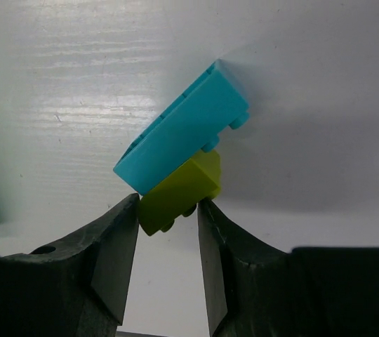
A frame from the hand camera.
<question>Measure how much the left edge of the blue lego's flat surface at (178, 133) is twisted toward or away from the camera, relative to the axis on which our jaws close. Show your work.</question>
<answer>Normal (right, down, forward): (-0.07, 0.45, -0.89)
Line between the fingertips: (1.00, 0.00, 0.03)
Result: 6 deg away</answer>
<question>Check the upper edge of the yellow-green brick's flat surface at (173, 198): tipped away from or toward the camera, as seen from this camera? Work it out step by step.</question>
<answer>Normal (right, down, forward): (-0.03, 0.49, -0.87)
Result: toward</answer>
